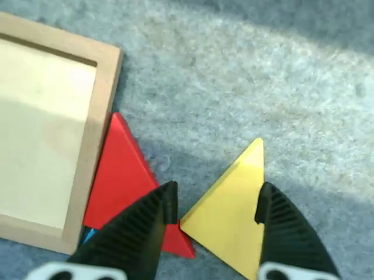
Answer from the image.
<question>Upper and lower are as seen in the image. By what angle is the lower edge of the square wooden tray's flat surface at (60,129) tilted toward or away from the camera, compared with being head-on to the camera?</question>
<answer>11° away.</answer>
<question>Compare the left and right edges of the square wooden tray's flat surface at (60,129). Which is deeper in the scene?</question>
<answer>Left.</answer>
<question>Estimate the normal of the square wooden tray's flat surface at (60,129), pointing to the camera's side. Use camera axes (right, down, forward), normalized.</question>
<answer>x=-0.13, y=0.19, z=-0.97</answer>
